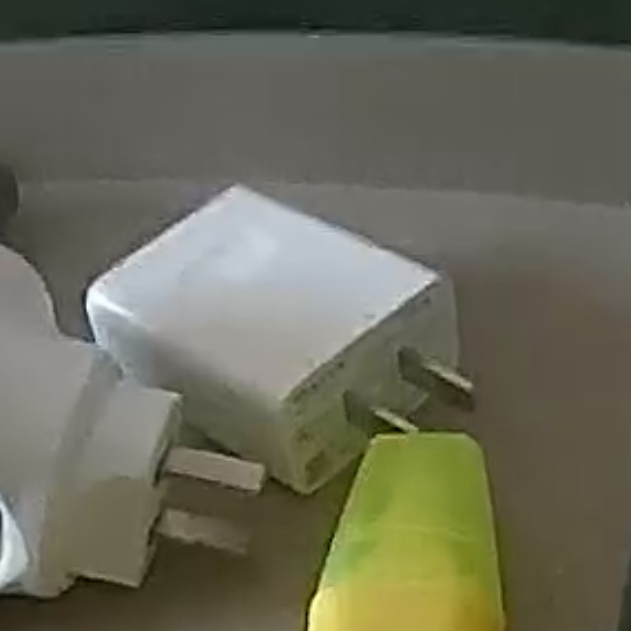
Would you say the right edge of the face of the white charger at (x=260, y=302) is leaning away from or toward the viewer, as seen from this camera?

toward

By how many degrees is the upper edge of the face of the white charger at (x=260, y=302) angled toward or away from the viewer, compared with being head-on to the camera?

away by 51°

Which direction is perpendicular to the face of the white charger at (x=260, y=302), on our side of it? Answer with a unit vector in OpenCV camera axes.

[-0.14, -0.76, -0.64]

